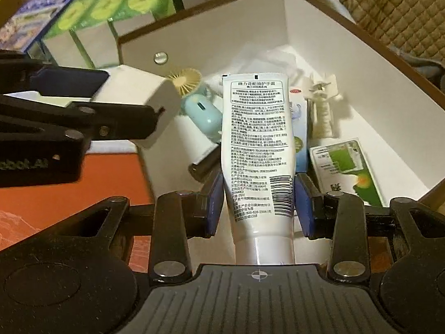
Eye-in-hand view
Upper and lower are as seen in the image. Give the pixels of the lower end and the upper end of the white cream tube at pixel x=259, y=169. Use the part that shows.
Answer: x=263, y=266 and x=256, y=72
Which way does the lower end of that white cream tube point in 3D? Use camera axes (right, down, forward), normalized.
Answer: [-0.03, 0.88, -0.47]
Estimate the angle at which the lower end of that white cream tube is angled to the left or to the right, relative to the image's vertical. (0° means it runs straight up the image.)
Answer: to the right by 2 deg
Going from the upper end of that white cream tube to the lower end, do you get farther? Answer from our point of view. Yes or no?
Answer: no
